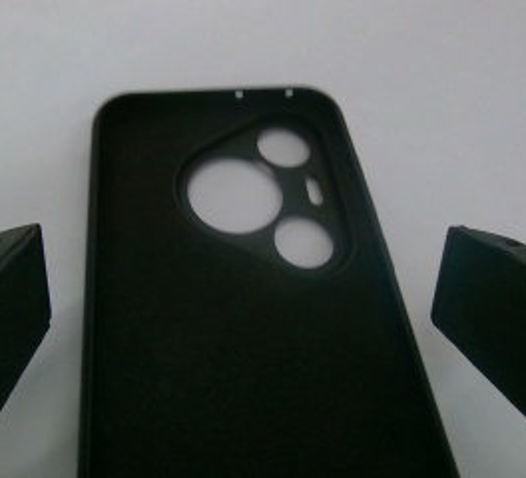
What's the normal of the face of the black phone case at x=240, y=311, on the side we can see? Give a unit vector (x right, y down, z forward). (0.16, -0.49, -0.85)
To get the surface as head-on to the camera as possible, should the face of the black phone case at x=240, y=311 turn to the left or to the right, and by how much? Turn it 7 degrees to the left.
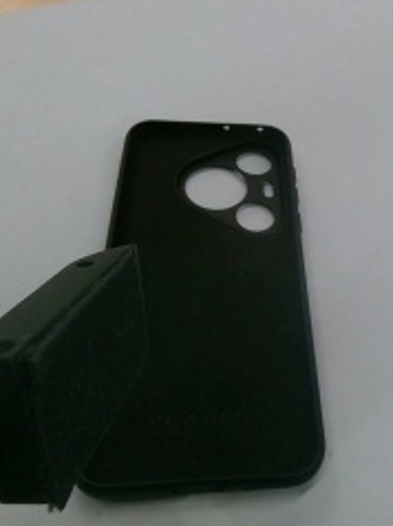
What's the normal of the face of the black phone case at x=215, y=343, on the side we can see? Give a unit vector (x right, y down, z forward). (-0.05, -0.59, -0.81)
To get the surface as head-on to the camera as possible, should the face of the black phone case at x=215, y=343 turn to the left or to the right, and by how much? Turn it 2 degrees to the right.
